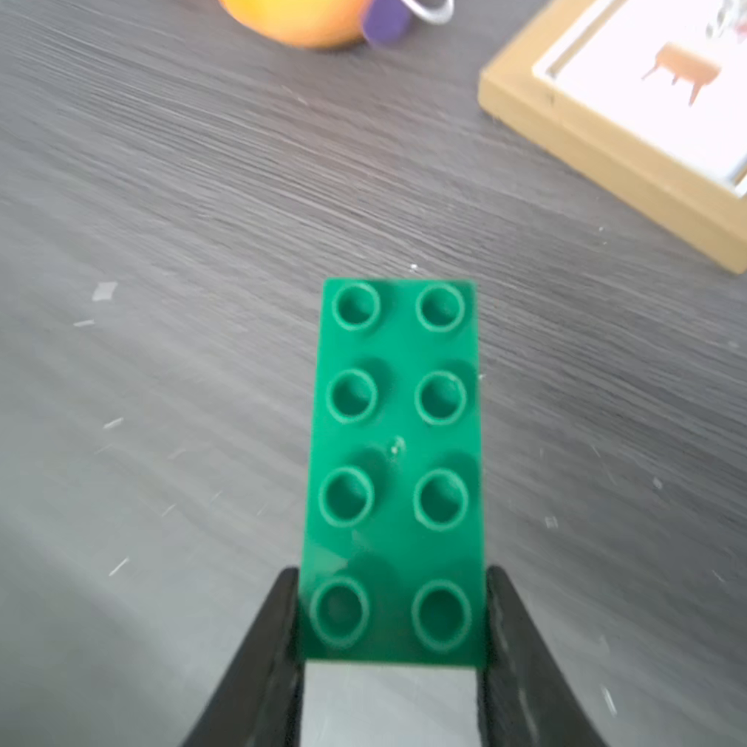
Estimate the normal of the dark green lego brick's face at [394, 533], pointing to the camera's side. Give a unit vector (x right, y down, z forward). x=-0.12, y=-0.13, z=-0.98
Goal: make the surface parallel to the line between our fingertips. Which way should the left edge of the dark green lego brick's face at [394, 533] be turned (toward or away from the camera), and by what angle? turn it 4° toward the camera
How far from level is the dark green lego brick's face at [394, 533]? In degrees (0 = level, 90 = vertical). 10°
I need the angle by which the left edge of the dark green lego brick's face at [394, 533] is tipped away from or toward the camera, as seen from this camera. 4° away from the camera
